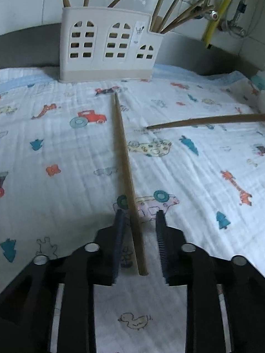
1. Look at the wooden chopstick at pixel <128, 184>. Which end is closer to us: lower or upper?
the lower end
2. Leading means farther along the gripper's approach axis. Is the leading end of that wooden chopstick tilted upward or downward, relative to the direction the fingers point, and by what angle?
upward by 38°
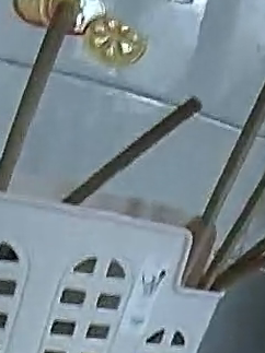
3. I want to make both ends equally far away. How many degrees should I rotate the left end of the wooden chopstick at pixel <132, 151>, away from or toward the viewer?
turn it toward the viewer by 8°
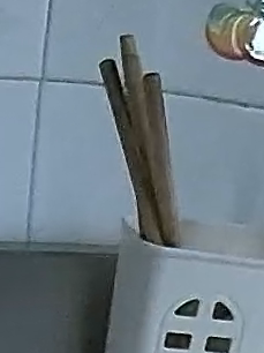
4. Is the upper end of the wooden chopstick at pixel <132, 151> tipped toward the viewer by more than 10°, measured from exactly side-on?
yep
